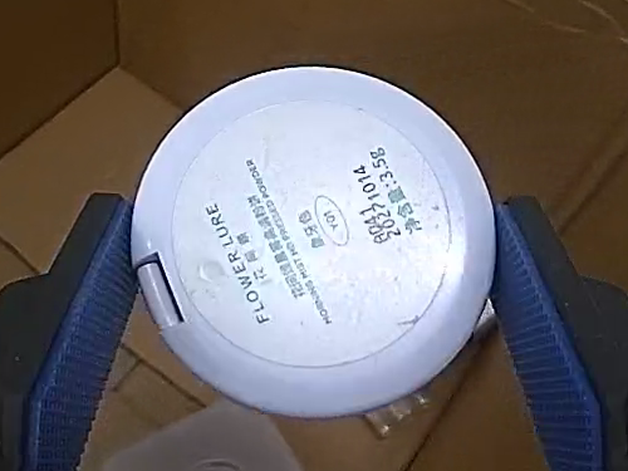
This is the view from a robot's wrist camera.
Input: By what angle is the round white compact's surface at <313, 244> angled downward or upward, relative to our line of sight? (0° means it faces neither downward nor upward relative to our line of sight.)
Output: Upward by 11°.
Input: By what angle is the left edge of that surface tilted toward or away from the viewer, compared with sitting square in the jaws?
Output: 0°.
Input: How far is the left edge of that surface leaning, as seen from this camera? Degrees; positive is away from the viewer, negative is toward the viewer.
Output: -1
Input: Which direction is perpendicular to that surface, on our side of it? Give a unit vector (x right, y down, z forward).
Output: x=0.02, y=-0.20, z=-0.98
